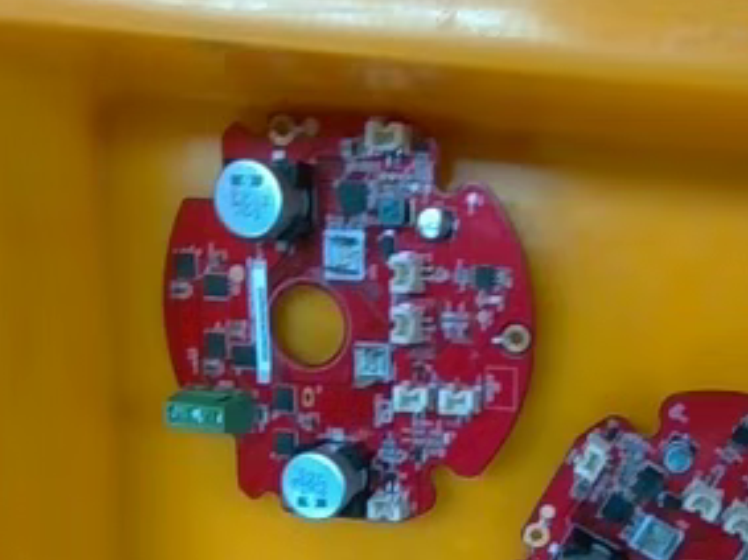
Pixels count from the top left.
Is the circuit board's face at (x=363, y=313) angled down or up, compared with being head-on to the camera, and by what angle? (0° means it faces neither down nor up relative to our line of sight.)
down by 4 degrees
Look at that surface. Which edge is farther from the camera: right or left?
left
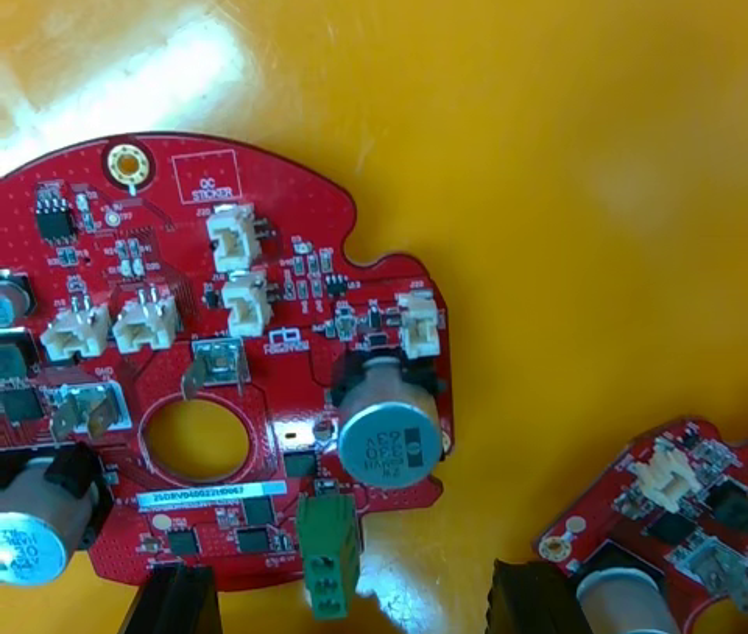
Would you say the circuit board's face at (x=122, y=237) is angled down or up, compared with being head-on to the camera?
down
